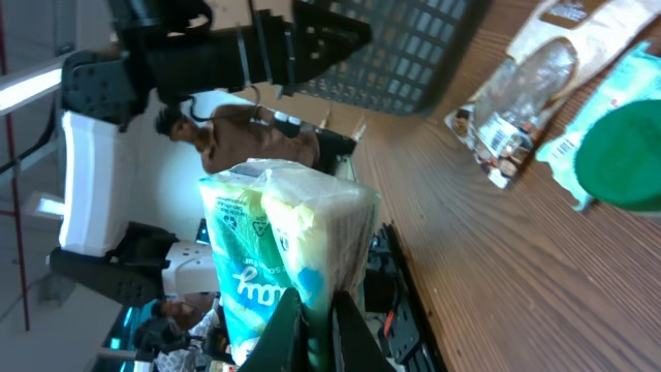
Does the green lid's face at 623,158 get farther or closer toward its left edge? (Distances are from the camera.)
Farther.
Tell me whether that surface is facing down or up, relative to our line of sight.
Up.
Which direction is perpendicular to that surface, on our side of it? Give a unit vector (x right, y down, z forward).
x=-0.92, y=-0.29, z=-0.26
